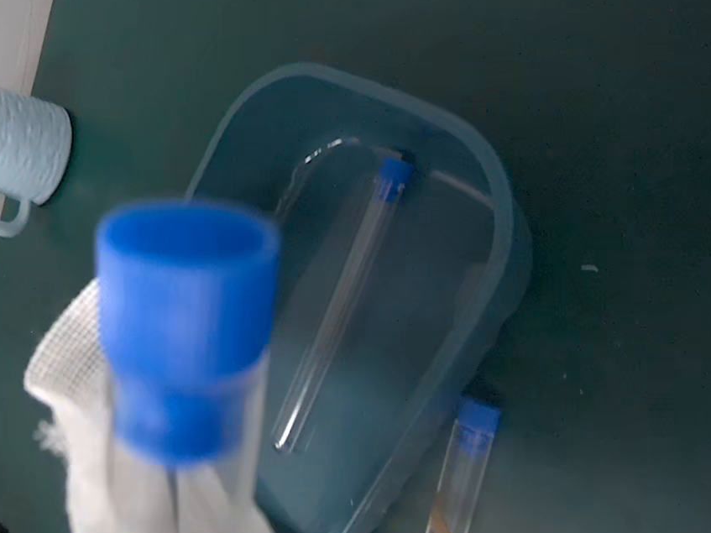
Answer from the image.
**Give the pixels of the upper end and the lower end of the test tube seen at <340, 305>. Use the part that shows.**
<403, 157> and <278, 450>

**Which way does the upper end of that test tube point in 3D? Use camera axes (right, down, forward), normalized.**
(0.40, -0.92, -0.04)

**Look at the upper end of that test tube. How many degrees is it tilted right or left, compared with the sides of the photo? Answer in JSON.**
{"direction": "right", "degrees": 23}

